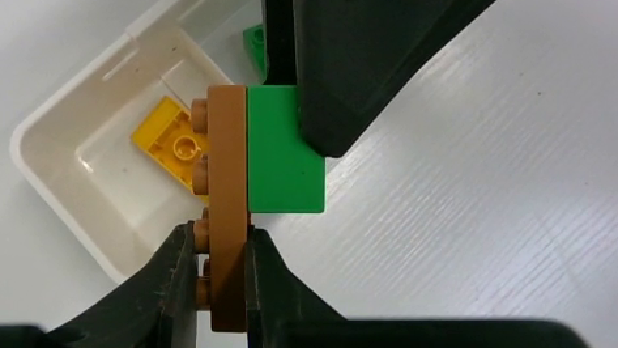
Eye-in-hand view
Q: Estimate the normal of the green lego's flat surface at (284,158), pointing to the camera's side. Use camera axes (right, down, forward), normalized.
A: (0.09, 0.11, -0.99)
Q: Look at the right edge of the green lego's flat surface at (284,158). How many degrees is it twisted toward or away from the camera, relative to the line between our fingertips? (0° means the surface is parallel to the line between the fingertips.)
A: 2° toward the camera
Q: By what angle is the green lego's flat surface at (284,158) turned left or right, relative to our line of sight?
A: 2° right
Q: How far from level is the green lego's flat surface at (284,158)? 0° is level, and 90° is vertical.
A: 13°
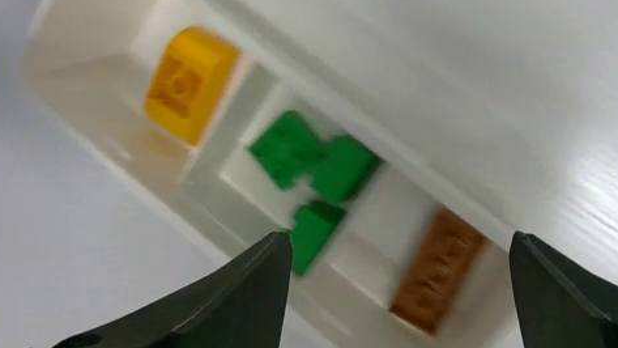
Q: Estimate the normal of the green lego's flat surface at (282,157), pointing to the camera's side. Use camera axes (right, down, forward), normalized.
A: (-0.29, 0.02, -0.96)
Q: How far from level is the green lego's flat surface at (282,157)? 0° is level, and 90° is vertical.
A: 8°
